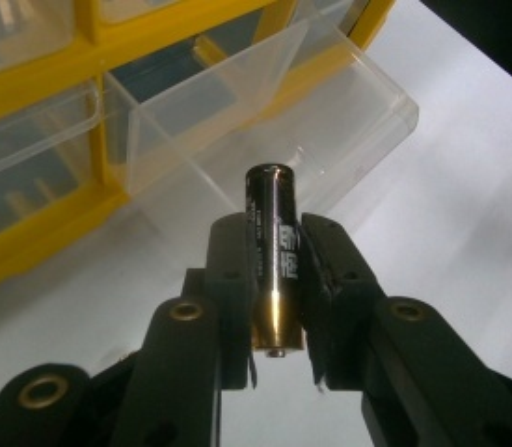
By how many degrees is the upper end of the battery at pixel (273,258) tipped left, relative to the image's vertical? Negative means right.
4
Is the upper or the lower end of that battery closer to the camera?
the lower end
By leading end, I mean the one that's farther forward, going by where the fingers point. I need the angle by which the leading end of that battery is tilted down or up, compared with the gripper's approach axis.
up by 58°
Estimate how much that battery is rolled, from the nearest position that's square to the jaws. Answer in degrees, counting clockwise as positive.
-3
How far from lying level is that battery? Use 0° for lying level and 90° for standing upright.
10°
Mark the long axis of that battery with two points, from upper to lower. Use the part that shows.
(268,164) and (279,356)
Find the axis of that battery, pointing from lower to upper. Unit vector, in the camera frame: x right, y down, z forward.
(-0.05, -0.97, 0.25)
